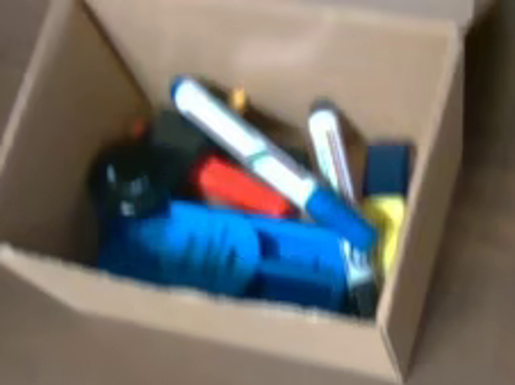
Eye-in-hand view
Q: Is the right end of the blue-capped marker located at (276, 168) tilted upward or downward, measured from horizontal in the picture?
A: downward
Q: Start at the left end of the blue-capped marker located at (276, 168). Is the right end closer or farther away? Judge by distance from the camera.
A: closer
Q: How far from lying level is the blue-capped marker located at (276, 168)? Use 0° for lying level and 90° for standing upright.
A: 2°
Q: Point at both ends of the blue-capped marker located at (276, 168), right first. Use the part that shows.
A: (373, 245) and (171, 85)
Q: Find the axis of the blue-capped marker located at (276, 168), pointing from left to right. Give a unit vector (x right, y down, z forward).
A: (0.70, 0.55, -0.46)
